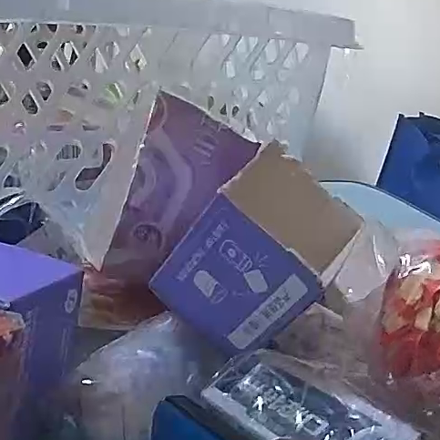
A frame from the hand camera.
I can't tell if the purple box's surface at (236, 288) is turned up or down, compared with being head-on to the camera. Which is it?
Down.
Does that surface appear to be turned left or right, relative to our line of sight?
Left.
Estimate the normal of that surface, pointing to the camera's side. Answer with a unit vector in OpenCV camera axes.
x=-0.39, y=0.16, z=-0.91
